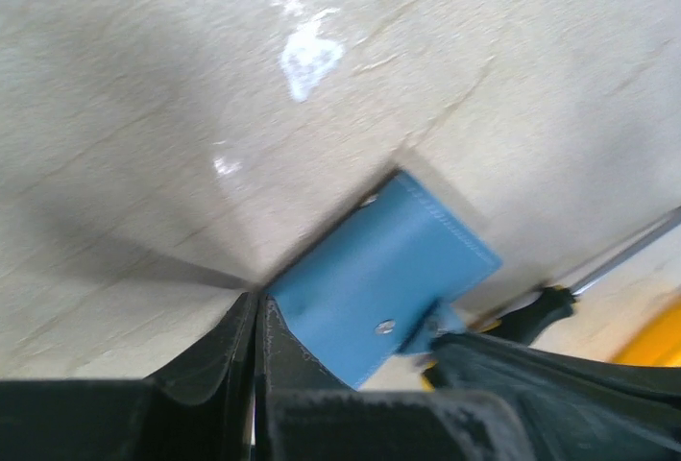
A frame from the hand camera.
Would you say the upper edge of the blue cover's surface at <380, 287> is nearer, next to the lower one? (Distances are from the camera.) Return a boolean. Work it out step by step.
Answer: Normal (right, down, forward): x=0.39, y=0.54, z=-0.74
Result: True
